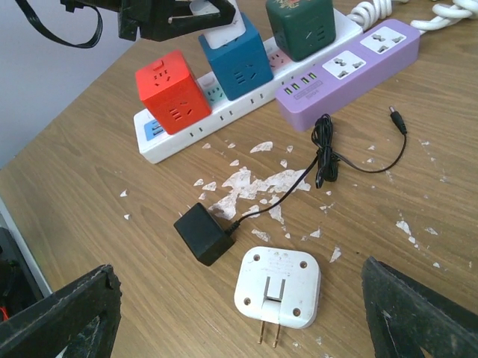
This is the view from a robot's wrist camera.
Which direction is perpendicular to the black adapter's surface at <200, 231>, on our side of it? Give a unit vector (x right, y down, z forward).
x=-0.33, y=-0.50, z=-0.80

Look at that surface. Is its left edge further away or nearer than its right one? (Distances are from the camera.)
further away

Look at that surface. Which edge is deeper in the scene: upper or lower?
the upper edge

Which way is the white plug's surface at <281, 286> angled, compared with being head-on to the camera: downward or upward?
upward

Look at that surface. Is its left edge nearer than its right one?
no

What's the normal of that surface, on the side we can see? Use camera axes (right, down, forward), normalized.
x=-0.34, y=-0.50, z=-0.80

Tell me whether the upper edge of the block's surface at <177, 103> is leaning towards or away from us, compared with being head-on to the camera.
towards us

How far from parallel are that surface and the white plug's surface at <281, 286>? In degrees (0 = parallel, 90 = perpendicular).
90°

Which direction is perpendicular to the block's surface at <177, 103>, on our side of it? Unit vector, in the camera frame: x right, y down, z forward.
x=0.34, y=0.72, z=-0.60

